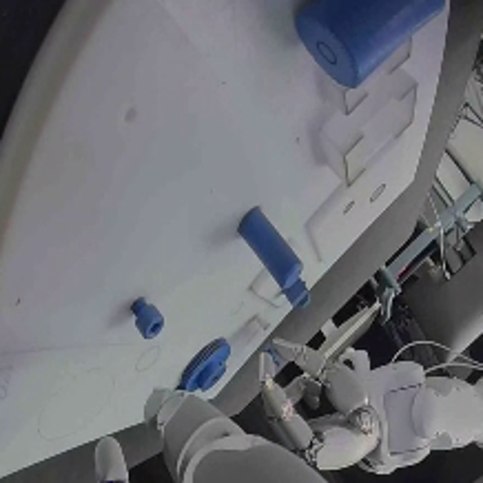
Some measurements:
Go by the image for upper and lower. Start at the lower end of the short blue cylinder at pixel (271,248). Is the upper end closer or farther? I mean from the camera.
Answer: farther
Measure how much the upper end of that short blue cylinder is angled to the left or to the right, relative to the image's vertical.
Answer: 39° to the left
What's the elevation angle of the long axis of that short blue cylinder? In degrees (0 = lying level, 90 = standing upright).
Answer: 88°
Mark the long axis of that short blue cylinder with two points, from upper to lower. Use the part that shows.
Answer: (244,217) and (296,281)
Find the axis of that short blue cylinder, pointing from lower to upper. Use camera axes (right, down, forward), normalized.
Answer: x=-0.63, y=-0.64, z=0.44
